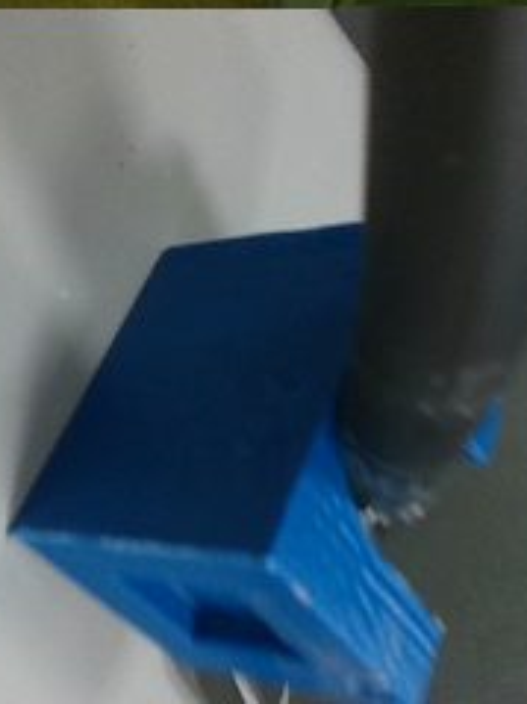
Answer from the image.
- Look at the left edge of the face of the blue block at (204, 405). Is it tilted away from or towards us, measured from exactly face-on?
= away from us
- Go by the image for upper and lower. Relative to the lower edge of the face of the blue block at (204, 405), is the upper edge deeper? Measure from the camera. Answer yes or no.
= yes
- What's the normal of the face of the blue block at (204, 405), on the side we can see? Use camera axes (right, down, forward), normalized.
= x=-0.48, y=-0.61, z=-0.63
